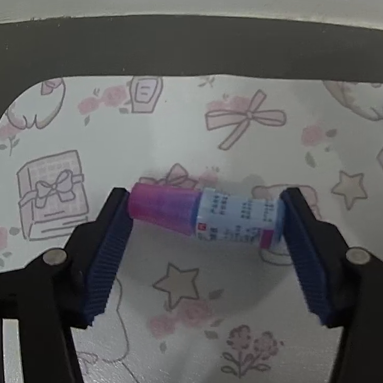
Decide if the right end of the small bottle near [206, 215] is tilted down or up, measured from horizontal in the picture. down
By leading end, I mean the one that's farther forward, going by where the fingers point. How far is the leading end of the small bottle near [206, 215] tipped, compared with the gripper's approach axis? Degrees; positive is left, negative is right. 74
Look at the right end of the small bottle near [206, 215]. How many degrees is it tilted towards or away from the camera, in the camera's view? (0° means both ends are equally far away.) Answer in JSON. {"direction": "towards", "degrees": 11}
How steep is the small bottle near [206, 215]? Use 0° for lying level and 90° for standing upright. 7 degrees
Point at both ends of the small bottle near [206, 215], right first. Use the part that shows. [283, 228] and [129, 197]
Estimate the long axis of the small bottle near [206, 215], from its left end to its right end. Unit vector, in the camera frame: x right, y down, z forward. (0.95, 0.20, -0.23)
